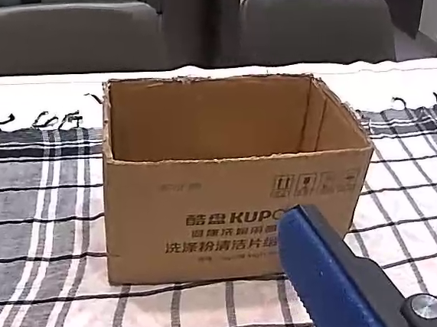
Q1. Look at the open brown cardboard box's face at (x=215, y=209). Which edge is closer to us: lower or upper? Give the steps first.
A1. Normal (right, down, forward): [0.18, 0.60, -0.78]
Result: Upper

